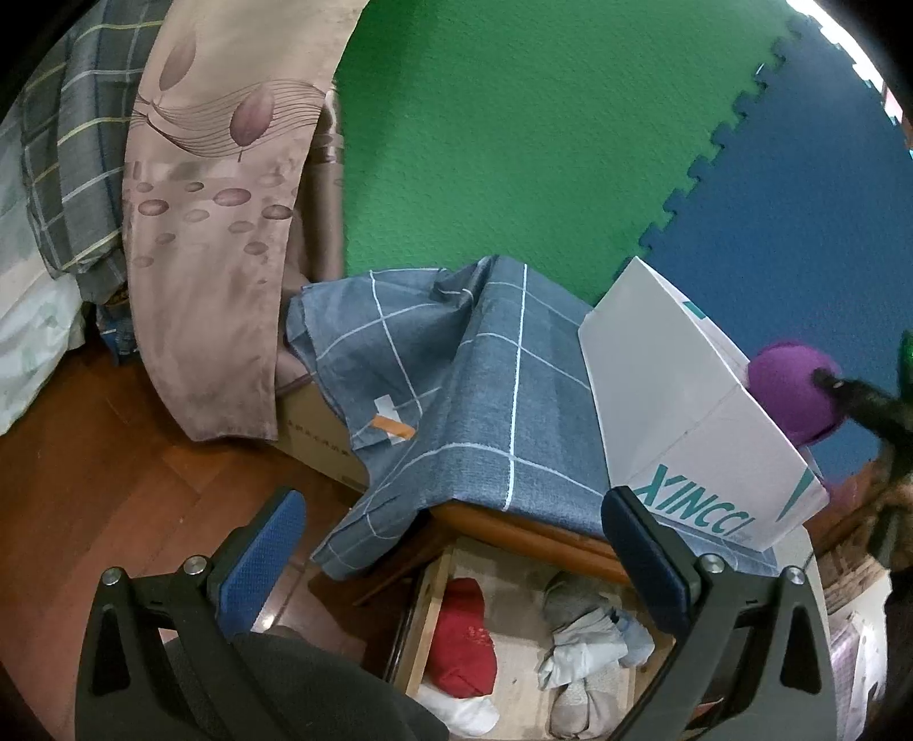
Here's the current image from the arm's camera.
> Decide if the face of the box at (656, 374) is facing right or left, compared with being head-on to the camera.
left
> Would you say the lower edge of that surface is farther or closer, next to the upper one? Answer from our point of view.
closer
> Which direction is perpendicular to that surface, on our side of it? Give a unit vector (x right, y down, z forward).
[-0.90, -0.42, -0.14]
